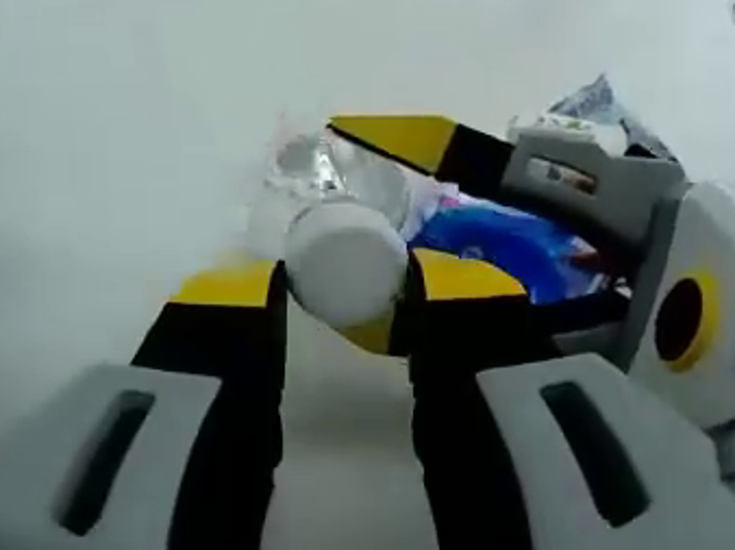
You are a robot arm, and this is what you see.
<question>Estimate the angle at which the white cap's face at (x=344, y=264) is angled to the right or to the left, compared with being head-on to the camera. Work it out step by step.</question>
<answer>Normal (right, down, forward): [-0.04, 0.04, -1.00]
Result: 5 degrees left</answer>
